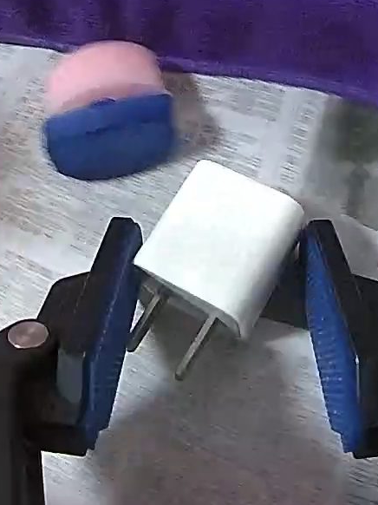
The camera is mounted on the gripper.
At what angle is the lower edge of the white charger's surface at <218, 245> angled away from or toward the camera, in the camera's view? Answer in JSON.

{"direction": "toward", "degrees": 21}

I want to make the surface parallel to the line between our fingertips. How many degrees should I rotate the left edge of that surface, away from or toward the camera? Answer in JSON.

{"turn": "toward", "degrees": 3}

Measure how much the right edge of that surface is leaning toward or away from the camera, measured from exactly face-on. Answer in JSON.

{"direction": "toward", "degrees": 4}

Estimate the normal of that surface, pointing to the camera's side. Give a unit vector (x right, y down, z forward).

(-0.11, -0.34, -0.93)

